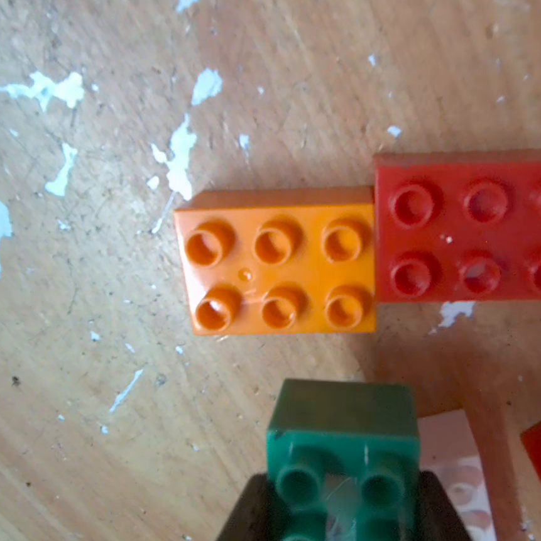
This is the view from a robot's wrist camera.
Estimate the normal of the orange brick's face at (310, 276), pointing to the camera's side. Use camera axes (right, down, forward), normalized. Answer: x=-0.17, y=0.33, z=-0.93
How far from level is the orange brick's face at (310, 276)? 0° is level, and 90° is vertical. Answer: 3 deg
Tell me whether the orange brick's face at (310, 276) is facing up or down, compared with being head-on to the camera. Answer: Down
